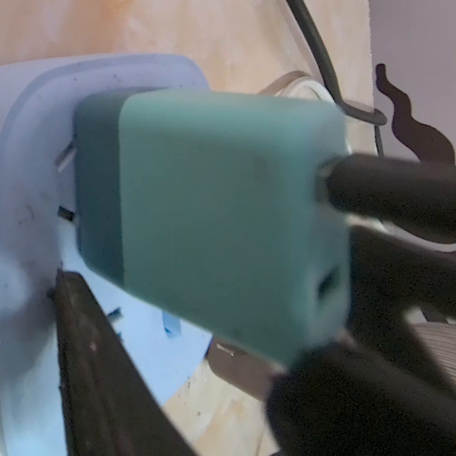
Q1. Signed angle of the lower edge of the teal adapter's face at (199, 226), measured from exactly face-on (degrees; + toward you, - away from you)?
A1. -18

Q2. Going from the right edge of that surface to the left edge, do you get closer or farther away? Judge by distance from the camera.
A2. farther away

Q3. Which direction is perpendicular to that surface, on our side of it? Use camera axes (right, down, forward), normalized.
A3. x=-0.39, y=0.29, z=-0.87

